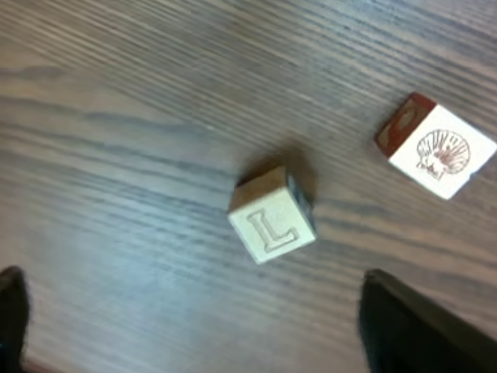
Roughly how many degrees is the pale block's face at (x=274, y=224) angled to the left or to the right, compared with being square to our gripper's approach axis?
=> left by 9°
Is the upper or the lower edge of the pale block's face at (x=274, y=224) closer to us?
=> upper
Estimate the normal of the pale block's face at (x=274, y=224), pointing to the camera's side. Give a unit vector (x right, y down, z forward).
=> [-0.04, 0.40, -0.92]
